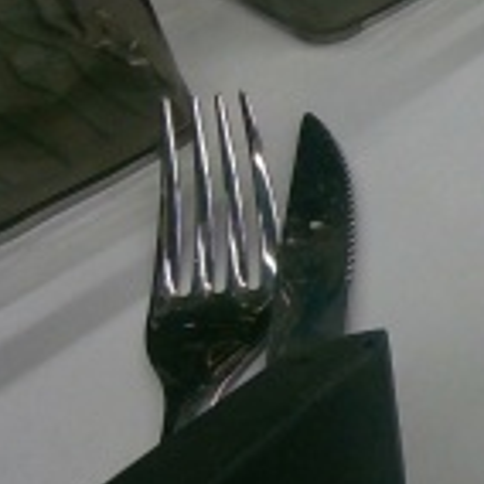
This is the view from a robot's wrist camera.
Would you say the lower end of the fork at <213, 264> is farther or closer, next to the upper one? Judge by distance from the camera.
closer

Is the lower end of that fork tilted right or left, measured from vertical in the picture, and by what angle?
6° left

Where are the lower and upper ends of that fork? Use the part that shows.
<196, 438> and <230, 90>

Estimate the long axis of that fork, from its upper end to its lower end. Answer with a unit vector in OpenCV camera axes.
(-0.06, 0.74, -0.67)

